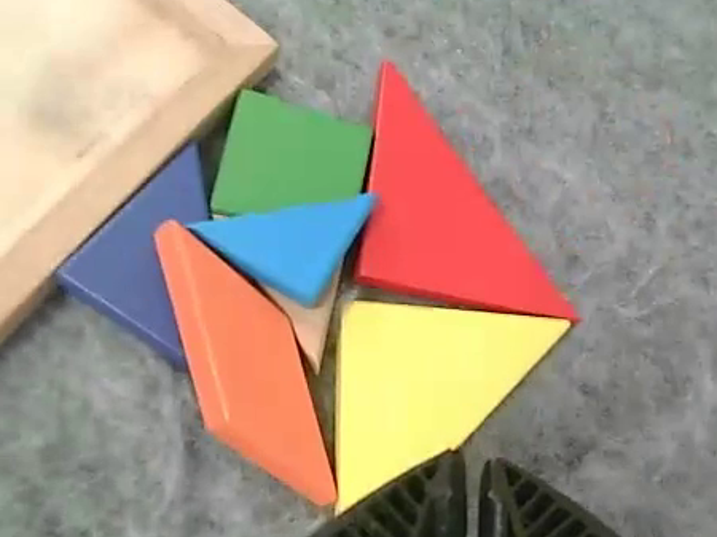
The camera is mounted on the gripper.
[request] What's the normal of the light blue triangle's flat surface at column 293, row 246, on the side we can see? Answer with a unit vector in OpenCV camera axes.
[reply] (0.16, -0.30, -0.94)
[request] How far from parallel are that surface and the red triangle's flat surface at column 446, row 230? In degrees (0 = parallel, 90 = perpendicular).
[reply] 1 degree.
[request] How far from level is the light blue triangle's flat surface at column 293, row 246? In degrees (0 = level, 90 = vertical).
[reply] 1 degree.
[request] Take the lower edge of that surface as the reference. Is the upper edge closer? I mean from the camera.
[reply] Nope.
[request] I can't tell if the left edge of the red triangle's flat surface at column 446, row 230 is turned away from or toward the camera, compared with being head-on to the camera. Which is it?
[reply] Toward.
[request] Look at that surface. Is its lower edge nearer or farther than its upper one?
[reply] Nearer.
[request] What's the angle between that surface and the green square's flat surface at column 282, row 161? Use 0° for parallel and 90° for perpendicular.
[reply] 2 degrees.
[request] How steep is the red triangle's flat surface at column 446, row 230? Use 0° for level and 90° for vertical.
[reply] 2 degrees.
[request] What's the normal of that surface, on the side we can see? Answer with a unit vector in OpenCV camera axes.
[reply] (0.17, -0.29, -0.94)
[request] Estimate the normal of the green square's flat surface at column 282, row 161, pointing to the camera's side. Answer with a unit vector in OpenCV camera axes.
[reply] (0.19, -0.31, -0.93)
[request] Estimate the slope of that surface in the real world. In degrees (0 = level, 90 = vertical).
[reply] 1 degree.
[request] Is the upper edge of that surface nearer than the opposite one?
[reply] Nope.
